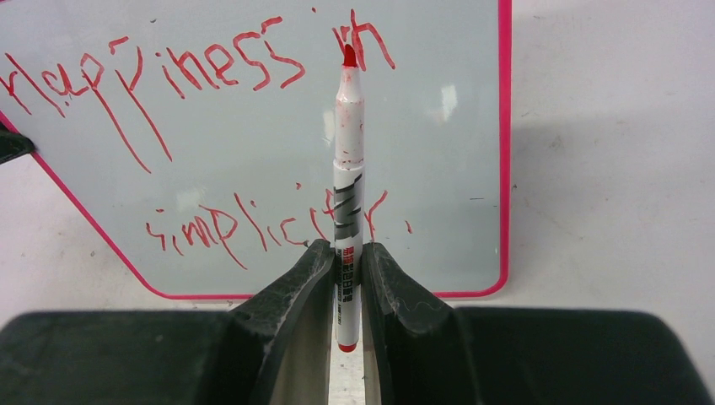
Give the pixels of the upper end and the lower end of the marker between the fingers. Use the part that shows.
x=350, y=45 and x=347, y=352
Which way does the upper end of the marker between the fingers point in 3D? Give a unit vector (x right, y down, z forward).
x=0.02, y=-0.91, z=-0.41
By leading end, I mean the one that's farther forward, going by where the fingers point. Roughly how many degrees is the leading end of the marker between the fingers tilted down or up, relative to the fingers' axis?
64 deg up
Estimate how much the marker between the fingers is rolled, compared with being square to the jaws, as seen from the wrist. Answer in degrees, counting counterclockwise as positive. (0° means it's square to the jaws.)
-1
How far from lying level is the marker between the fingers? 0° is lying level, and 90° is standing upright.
38 deg
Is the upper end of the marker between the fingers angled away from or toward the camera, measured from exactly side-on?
toward the camera
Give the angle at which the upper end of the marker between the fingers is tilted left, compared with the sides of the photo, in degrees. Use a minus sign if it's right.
-1
